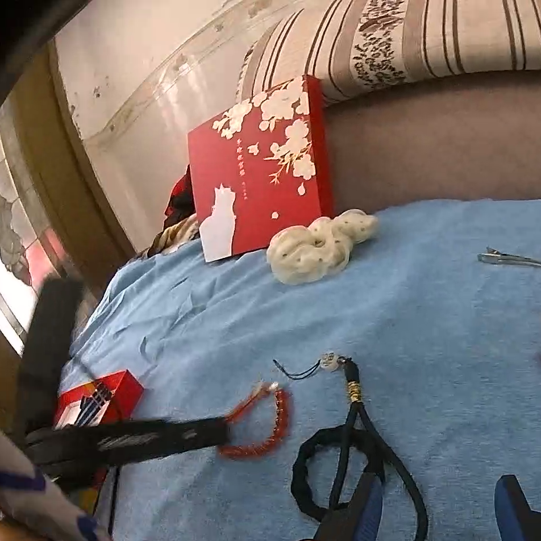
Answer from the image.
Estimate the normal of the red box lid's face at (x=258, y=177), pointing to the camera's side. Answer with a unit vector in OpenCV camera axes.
x=-0.58, y=0.25, z=-0.78
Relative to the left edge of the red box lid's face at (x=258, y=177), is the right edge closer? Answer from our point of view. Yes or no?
Yes.
